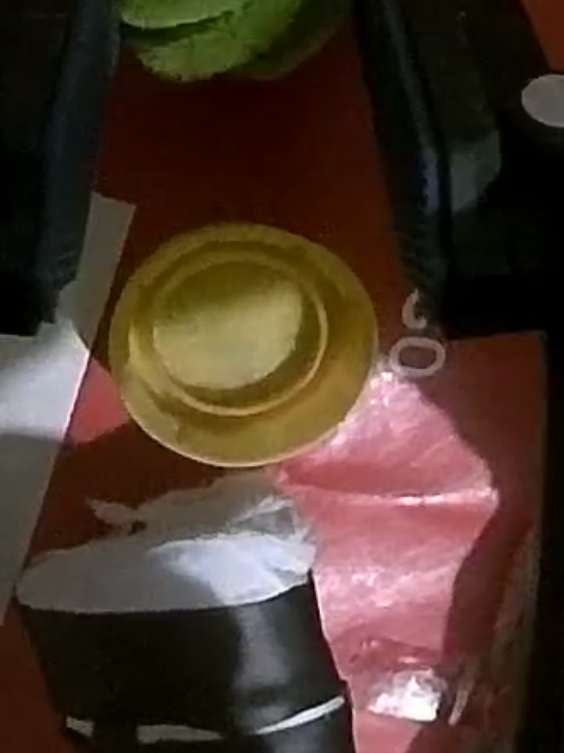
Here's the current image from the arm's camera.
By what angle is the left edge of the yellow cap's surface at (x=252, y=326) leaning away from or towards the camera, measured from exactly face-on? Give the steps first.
Normal (right, down, forward): (0.06, 0.38, -0.92)
Result: Towards the camera by 2 degrees.

